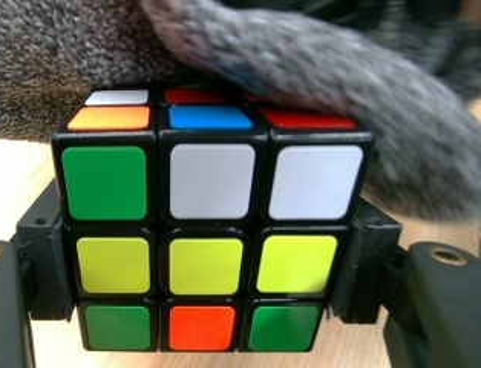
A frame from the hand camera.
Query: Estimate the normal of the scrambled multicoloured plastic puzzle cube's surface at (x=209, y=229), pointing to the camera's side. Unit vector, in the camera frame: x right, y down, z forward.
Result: [0.20, 0.42, -0.89]
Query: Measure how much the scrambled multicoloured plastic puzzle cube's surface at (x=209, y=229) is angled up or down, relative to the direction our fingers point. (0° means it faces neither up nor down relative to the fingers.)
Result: 7° down
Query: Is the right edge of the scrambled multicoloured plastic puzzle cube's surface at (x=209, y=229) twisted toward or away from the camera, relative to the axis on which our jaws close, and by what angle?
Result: 2° toward
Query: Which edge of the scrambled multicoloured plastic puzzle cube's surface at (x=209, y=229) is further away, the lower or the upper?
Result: Lower
